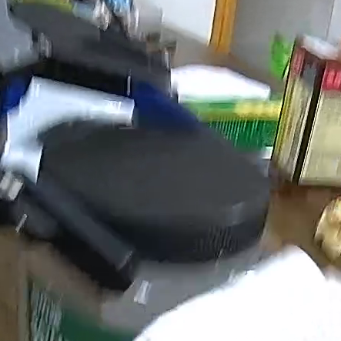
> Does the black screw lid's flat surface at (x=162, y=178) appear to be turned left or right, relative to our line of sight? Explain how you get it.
Normal (right, down, forward): [0.20, -0.85, -0.48]
Result: right
